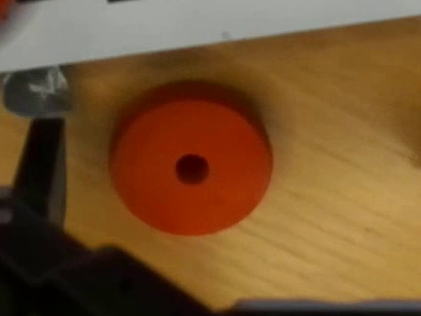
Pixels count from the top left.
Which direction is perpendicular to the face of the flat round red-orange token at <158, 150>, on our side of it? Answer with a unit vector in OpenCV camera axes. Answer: (0.05, 0.49, -0.87)
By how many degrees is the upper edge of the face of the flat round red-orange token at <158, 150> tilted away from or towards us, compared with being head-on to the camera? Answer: towards us by 29°
